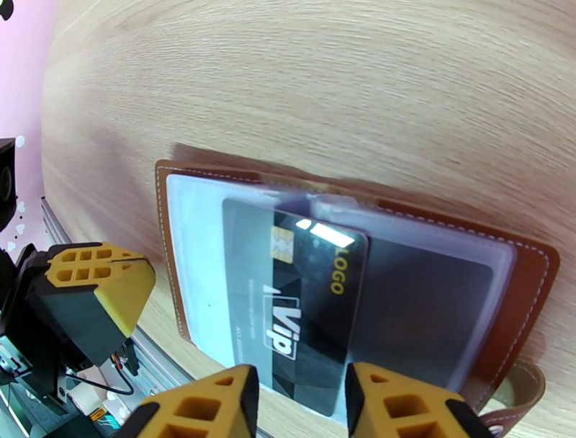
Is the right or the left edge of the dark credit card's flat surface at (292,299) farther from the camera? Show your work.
Normal (right, down, forward): [-0.53, 0.25, -0.81]
Result: Left.
